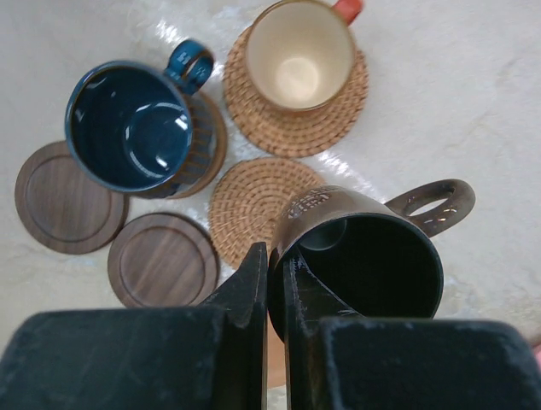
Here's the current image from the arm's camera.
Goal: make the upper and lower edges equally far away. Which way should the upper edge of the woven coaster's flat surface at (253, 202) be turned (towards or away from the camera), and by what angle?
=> Turn it away from the camera by 4 degrees
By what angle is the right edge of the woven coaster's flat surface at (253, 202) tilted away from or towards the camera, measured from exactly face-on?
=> Towards by 7 degrees
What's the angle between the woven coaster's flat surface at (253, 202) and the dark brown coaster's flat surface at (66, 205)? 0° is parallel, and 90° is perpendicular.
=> 1 degree
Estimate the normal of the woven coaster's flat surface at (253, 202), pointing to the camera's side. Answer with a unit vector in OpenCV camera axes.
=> x=-0.08, y=0.07, z=-0.99
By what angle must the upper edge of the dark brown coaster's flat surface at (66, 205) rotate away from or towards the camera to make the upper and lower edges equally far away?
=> Turn it away from the camera by 6 degrees
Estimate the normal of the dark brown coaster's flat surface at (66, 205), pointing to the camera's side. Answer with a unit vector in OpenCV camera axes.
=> x=-0.06, y=0.09, z=-0.99
